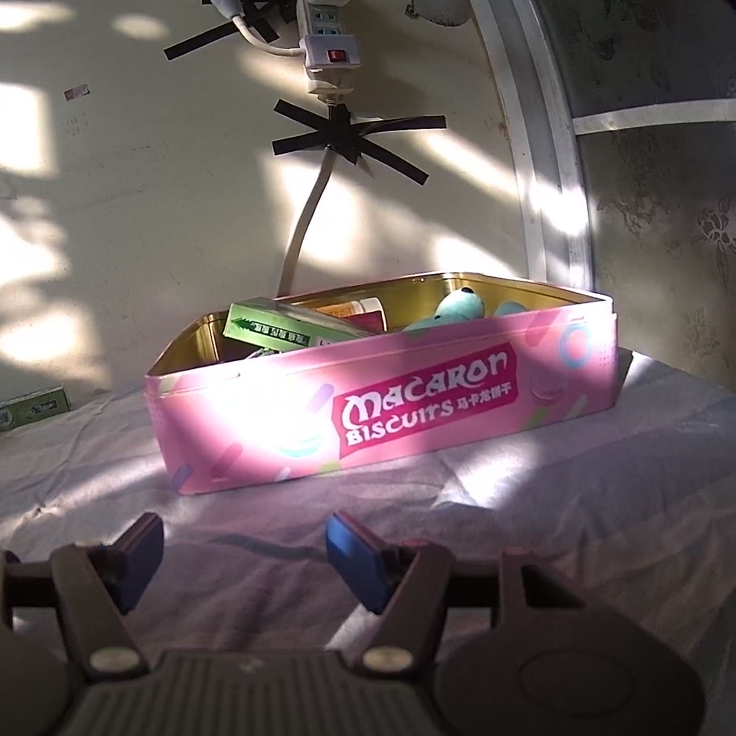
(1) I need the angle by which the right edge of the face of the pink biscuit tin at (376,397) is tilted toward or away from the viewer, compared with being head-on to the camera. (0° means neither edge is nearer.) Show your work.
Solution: Normal (right, down, forward): x=0.22, y=0.24, z=-0.94
Result: Away by 14 degrees.
